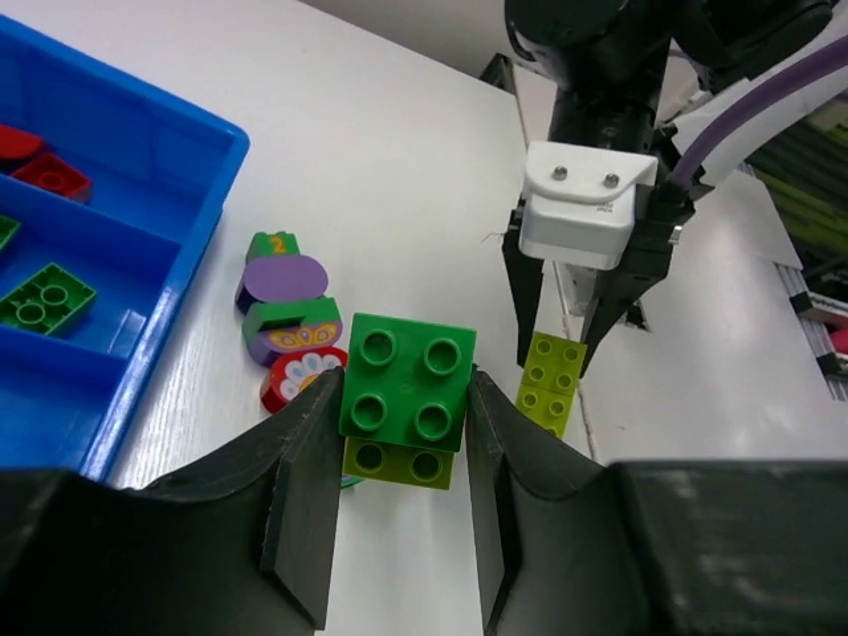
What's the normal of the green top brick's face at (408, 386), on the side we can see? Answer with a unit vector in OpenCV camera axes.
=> (-0.04, -0.10, -0.99)
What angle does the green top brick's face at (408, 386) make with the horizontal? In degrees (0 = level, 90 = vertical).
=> 37 degrees
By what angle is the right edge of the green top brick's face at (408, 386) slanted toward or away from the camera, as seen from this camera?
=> 4 degrees toward the camera
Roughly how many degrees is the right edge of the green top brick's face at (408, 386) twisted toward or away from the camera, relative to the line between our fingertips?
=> 2 degrees toward the camera
